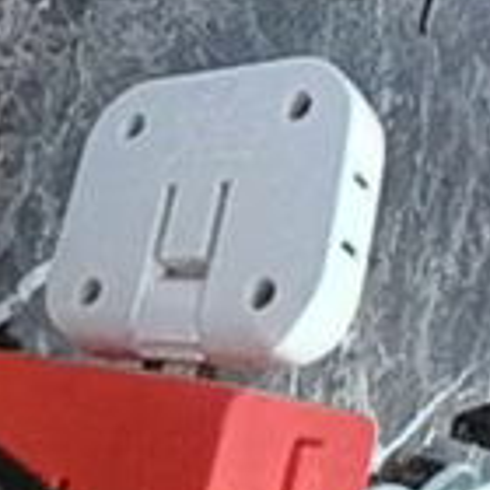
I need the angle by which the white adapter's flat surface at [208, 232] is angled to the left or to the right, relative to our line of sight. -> 34° left.
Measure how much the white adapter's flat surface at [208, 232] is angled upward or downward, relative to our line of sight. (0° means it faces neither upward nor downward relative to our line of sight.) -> 20° up.
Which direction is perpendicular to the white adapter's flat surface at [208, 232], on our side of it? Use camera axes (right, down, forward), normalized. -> (-0.52, -0.28, -0.81)
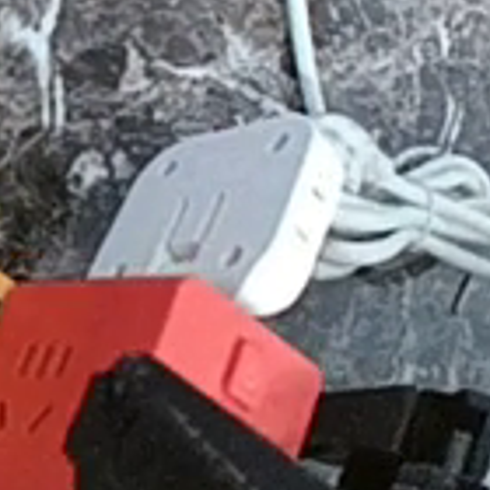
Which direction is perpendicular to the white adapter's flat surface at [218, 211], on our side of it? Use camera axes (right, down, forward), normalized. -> (-0.57, -0.54, -0.62)
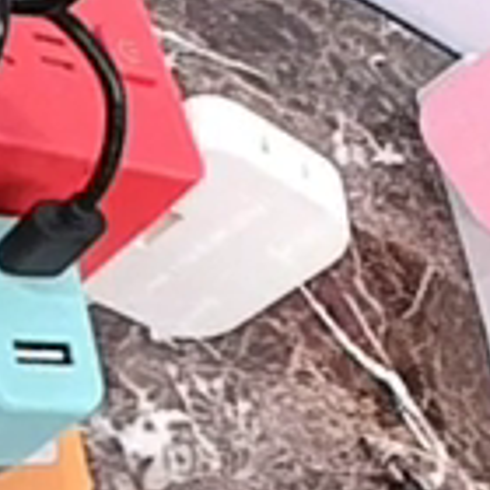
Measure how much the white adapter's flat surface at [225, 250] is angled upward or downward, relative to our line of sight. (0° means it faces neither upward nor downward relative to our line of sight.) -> 53° down.
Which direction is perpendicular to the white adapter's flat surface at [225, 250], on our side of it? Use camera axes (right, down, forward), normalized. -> (0.07, 0.79, -0.61)
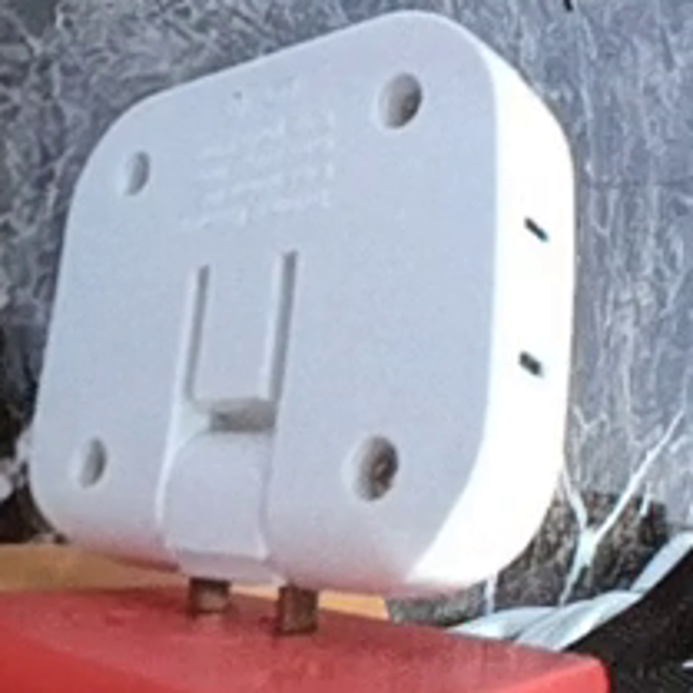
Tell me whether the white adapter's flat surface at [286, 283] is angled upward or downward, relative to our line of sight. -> Up.
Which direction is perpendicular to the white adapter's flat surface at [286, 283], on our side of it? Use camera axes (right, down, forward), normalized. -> (-0.57, -0.24, -0.79)
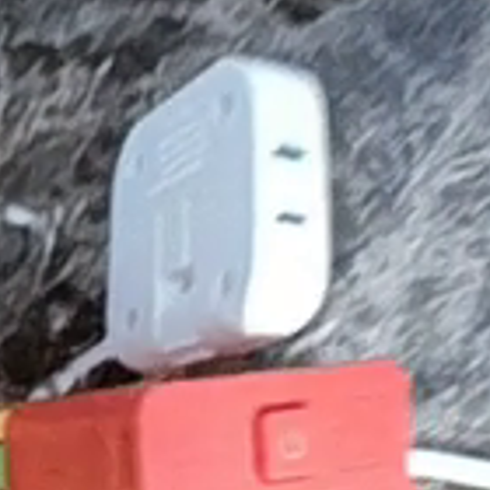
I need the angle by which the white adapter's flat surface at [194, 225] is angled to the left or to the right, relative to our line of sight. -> 62° left.
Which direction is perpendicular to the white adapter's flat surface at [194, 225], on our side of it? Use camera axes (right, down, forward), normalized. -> (-0.85, -0.14, -0.50)
